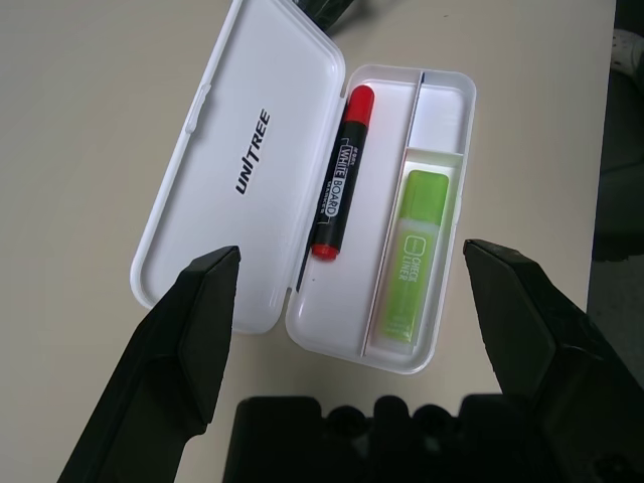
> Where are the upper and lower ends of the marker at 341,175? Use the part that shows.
364,85 and 320,259
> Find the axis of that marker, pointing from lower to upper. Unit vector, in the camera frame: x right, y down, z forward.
[0.24, -0.93, 0.29]
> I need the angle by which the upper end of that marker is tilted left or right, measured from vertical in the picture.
14° right.
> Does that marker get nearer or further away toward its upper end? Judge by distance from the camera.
Further away.
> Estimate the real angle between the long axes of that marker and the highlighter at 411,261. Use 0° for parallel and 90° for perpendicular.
1°.
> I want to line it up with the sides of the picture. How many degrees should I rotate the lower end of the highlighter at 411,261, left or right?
Turn it 11° right.
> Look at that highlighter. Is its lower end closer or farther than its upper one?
Closer.
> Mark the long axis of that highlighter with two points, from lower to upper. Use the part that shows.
393,350 and 429,172
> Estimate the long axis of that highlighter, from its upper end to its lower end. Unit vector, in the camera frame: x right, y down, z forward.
[-0.25, 0.93, -0.27]
